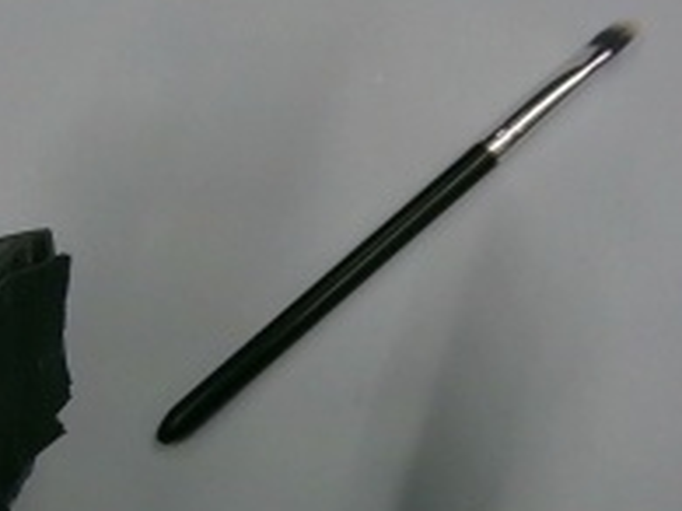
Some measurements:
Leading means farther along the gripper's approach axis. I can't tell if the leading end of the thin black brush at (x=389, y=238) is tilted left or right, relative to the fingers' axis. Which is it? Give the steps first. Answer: Ends: right (x=629, y=26); left (x=160, y=440)
Axis, left to right (right, down, forward): [0.74, -0.65, 0.16]
Fingers: [-0.01, -0.32, 0.95]
Result: right
